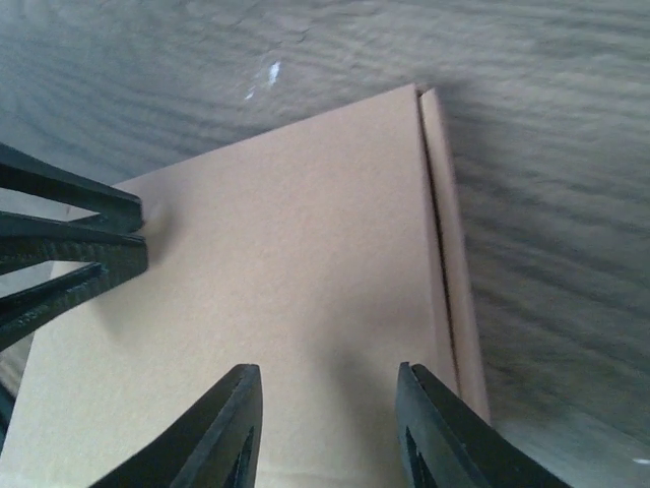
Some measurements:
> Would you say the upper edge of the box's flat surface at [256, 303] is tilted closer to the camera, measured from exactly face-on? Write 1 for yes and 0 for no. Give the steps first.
Normal (right, down, forward): x=-0.45, y=-0.26, z=-0.85
Result: 0
